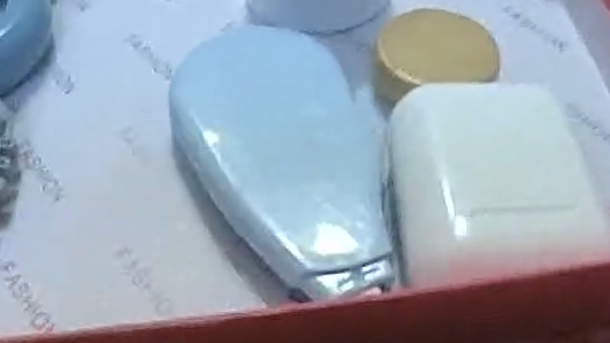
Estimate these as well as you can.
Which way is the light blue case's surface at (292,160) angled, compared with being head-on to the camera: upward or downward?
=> up
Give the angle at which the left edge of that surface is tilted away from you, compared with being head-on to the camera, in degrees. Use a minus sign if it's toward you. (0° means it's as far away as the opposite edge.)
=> 2
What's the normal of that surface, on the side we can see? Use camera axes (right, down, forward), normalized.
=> (-0.01, -0.61, -0.79)
